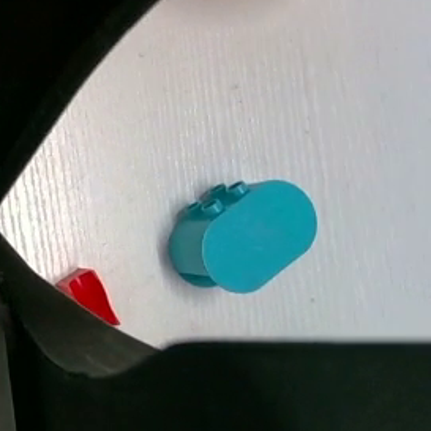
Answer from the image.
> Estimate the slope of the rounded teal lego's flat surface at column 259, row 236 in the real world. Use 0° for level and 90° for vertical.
1 degree
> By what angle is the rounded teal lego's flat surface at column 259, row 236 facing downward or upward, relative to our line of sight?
up by 1 degree
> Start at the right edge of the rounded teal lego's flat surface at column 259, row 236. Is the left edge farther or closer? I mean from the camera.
closer
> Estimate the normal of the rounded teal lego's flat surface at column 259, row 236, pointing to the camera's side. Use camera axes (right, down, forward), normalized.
(0.50, -0.04, -0.87)
